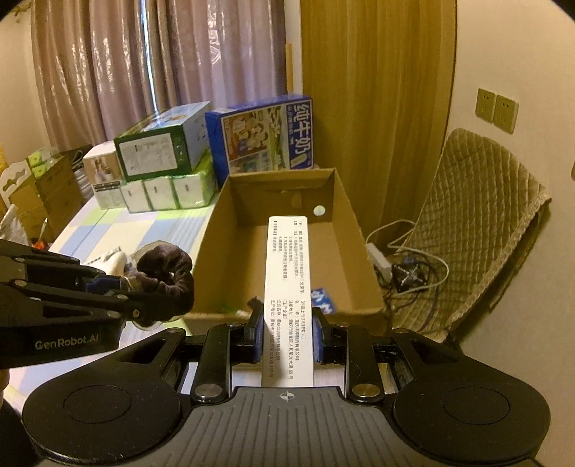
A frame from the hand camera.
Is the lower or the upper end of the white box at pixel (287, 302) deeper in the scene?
Upper.
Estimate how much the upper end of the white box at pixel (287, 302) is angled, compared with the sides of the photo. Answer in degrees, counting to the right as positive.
0
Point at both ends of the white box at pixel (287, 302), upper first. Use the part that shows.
(286, 216) and (287, 387)
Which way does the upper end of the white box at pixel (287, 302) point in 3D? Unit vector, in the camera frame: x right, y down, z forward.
x=-0.01, y=-0.78, z=0.63
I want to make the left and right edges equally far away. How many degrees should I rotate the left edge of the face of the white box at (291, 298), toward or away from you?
Turn it away from me by 1°.
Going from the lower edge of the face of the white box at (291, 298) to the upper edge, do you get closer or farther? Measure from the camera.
Farther.
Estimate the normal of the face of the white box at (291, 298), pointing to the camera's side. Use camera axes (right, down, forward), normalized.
x=0.00, y=-0.63, z=-0.78
